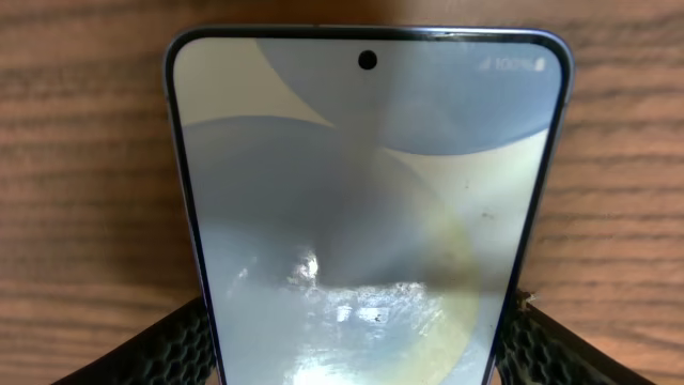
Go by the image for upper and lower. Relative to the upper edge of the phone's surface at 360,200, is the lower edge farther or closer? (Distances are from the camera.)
Farther
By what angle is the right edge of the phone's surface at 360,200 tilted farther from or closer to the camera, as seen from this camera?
Farther by 3 degrees
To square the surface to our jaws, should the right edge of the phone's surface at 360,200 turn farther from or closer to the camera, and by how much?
Turn it closer to the camera by 1 degree
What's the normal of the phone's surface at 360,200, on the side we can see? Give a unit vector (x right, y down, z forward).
[0.01, 0.43, -0.90]
